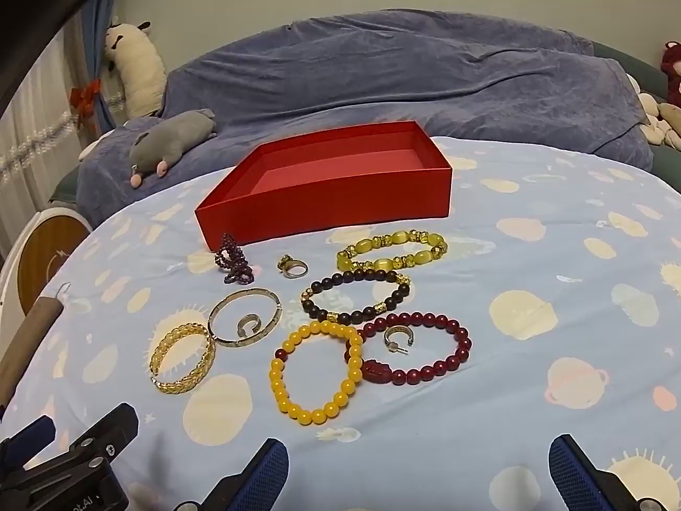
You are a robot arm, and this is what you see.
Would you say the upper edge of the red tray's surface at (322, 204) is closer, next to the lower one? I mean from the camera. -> yes
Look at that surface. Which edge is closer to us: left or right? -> right
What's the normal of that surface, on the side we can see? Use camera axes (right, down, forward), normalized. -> [-0.07, 0.56, -0.83]
